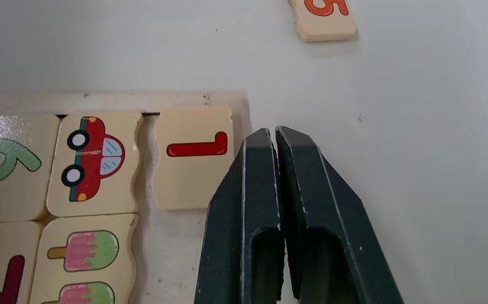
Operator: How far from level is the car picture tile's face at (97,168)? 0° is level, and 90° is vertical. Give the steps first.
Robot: Normal (right, down, forward): (0.10, -0.28, -0.95)
Up: (0.12, -0.29, -0.95)
Result: 1 degree.
